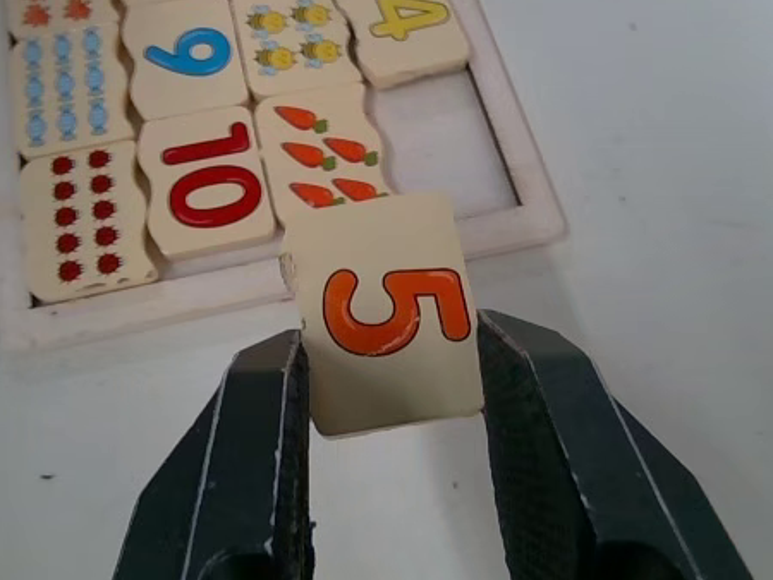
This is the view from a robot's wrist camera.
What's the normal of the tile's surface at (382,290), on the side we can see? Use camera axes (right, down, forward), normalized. (0.05, -0.28, -0.96)
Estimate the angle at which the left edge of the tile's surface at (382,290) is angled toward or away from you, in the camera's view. Toward by 3 degrees
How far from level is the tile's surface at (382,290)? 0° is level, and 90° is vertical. 4 degrees
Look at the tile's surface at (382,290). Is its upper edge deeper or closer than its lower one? Deeper
